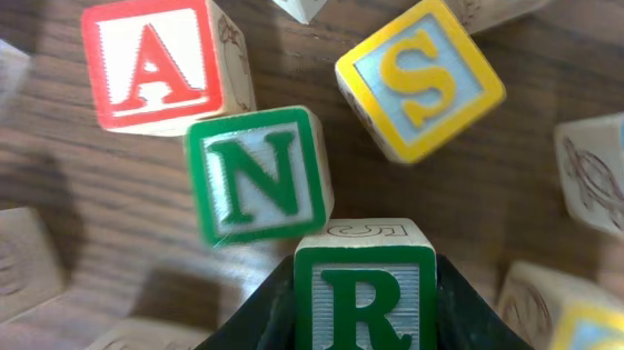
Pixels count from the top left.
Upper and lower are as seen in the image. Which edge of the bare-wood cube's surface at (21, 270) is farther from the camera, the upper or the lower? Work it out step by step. Normal (right, down, forward): x=0.92, y=-0.37, z=-0.12
Result: Upper.
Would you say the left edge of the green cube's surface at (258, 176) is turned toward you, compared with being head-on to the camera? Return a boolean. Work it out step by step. Normal (right, down, forward): x=-0.11, y=0.06, z=-0.99
Result: False
